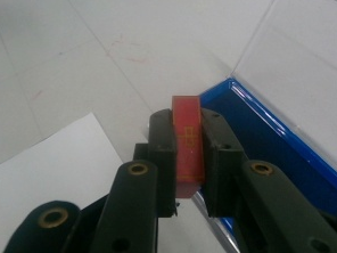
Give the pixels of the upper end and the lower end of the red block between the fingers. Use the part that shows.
(187, 95) and (191, 197)

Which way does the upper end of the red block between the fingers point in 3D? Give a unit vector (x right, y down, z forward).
x=0.00, y=-0.89, z=0.45

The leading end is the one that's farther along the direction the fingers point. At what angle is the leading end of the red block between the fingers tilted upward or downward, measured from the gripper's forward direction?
Upward by 43°.

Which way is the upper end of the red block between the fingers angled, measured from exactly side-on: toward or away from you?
Away from me.

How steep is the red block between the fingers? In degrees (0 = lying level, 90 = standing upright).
3°.

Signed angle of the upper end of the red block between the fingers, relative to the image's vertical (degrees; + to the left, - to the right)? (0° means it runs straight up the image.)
2

